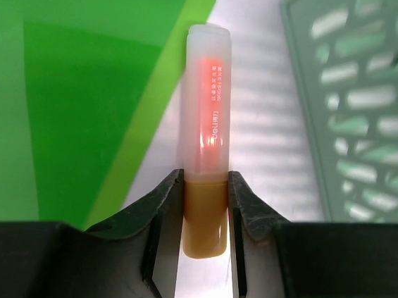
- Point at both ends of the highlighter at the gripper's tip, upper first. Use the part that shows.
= [208, 24] and [205, 258]
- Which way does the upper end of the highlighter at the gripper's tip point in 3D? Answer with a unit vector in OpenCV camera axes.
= x=0.01, y=-0.99, z=-0.17
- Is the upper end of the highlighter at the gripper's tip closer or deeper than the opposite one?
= Closer.
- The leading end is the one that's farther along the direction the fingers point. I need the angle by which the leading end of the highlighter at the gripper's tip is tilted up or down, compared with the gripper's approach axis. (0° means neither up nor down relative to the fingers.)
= Up by 48 deg.
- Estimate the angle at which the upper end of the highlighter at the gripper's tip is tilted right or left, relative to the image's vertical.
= Right by 1 deg.
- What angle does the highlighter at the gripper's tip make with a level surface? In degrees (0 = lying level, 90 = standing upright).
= 3 deg.
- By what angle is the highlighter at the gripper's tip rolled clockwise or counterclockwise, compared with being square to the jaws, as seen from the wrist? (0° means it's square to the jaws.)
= Clockwise by 2 deg.
